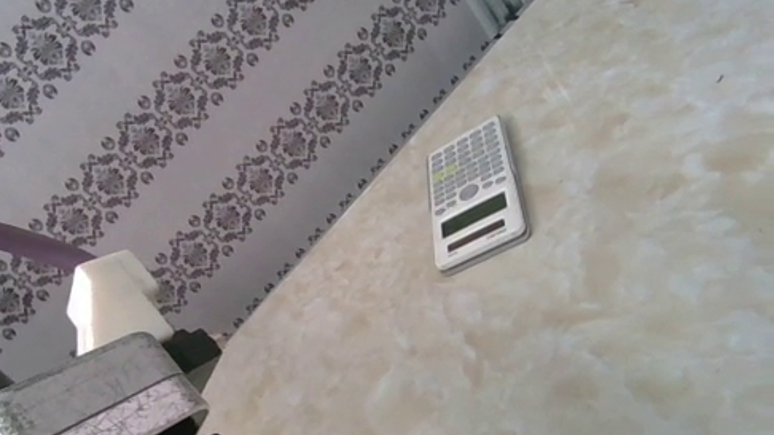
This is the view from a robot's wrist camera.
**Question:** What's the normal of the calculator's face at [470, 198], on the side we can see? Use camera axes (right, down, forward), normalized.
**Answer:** x=-0.56, y=-0.64, z=-0.52

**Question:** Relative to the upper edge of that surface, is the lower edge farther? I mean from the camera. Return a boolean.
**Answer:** False

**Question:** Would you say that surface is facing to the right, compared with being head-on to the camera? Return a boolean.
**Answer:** False

